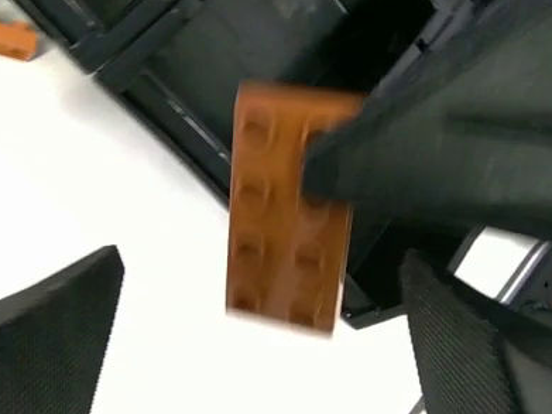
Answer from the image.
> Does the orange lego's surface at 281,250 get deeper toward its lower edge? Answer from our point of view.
Yes
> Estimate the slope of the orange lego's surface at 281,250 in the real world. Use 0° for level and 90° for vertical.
46°
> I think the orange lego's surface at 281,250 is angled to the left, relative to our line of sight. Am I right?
Yes
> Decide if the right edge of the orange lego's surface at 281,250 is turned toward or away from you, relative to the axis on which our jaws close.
Toward me
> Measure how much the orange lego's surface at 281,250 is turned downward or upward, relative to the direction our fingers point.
37° upward
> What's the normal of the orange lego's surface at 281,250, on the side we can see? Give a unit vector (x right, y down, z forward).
[-0.27, 0.25, -0.93]
